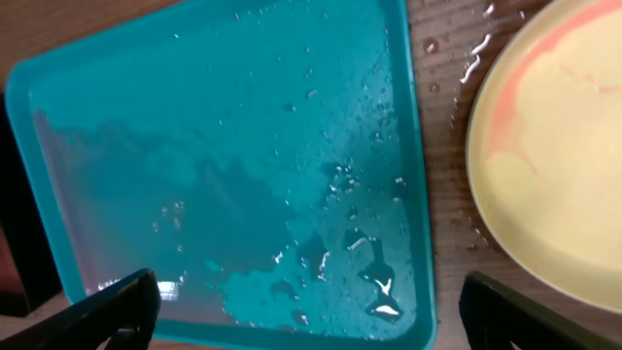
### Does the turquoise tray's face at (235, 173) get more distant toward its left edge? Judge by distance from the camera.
Yep

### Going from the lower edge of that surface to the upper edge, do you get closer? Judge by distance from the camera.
Yep

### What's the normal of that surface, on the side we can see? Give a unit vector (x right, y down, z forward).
(-0.33, 0.21, -0.92)

